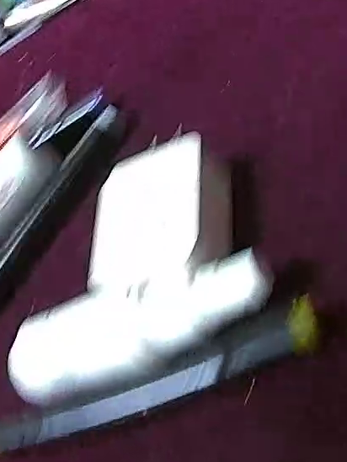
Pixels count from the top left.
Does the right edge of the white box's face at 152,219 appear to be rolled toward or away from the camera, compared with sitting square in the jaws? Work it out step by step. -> Normal (right, down, forward): [-0.58, -0.40, -0.71]
Line between the fingertips: [1.00, 0.00, -0.01]
Result: toward the camera
